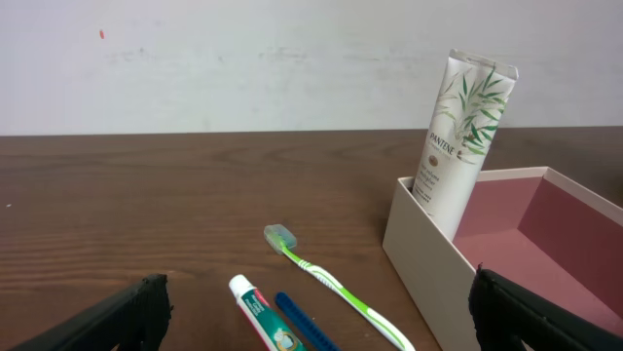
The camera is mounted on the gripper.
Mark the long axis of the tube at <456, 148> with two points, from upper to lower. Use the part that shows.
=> <485, 53> and <430, 233>
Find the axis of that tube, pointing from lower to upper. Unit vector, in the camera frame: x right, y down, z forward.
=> (0.11, -0.91, -0.40)
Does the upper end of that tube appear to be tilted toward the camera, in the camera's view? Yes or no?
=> Yes.
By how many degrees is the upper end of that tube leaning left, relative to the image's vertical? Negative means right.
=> -17
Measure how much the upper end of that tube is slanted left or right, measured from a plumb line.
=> 0 deg.
